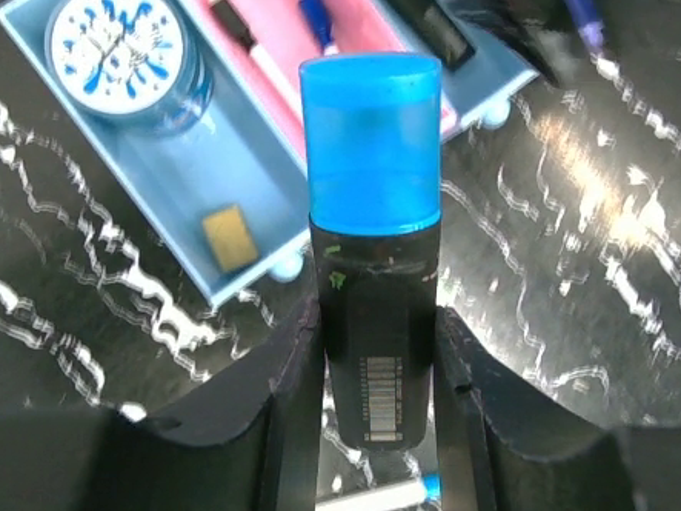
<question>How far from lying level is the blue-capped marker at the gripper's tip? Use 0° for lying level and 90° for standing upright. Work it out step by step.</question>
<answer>Ends: upper (375, 54); lower (380, 449)
Axis, lower to upper (right, down, forward): (-0.05, -0.83, -0.56)
Up: (0.10, 0.01, -1.00)
Result: 33°</answer>
